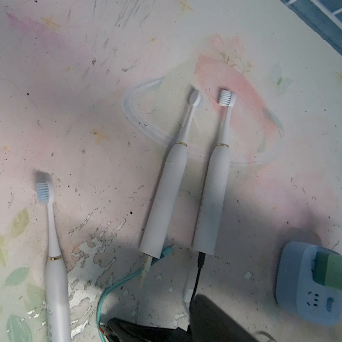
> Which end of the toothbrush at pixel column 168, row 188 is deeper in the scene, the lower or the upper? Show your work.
Ends: upper column 197, row 89; lower column 139, row 285
Axis, lower to upper (right, down, forward): x=0.28, y=-0.93, z=0.26
Result: the upper end
